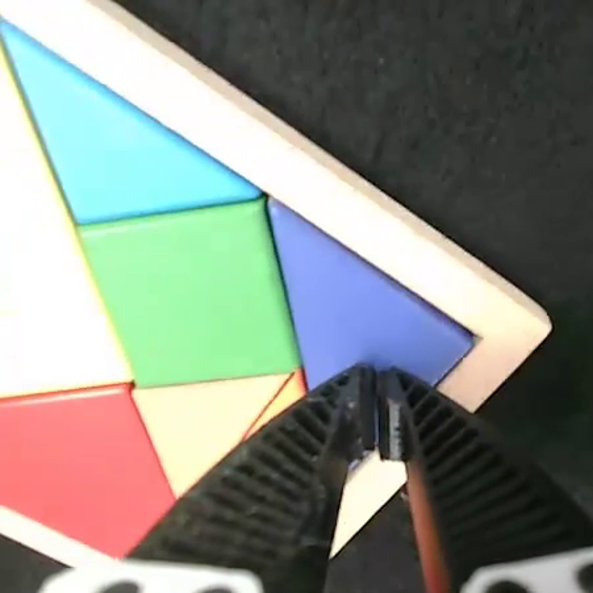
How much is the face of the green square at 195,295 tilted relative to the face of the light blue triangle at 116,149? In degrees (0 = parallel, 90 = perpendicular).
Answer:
1 deg.
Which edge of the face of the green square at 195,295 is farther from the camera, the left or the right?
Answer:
Left.
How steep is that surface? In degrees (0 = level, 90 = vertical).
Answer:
1 deg.
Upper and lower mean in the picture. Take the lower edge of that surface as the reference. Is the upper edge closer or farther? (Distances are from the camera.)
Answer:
Closer.
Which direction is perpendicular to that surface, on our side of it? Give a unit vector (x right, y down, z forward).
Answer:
(-0.20, 0.41, -0.89)
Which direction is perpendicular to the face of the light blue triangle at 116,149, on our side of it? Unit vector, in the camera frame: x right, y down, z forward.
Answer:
(-0.20, 0.41, -0.89)
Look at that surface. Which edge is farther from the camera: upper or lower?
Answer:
Lower.
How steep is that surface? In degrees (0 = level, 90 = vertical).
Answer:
2 deg.
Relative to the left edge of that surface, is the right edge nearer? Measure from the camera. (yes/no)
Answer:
Yes.
